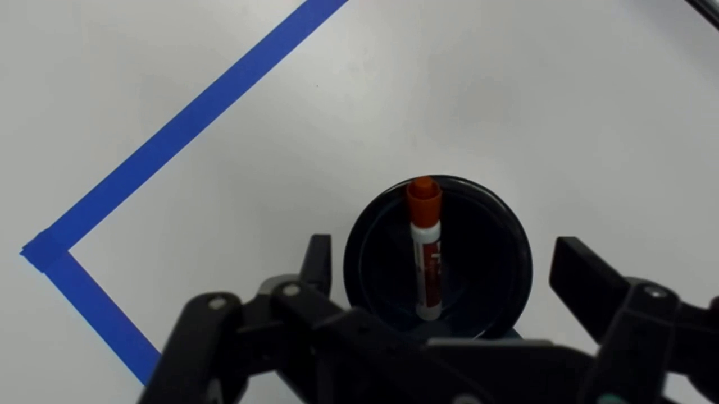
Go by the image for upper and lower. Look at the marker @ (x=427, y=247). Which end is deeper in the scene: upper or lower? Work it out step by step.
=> Ends: upper (x=422, y=176); lower (x=432, y=320)
Axis, lower to upper (right, down, forward): (-0.15, -0.76, -0.63)
Result: The lower end
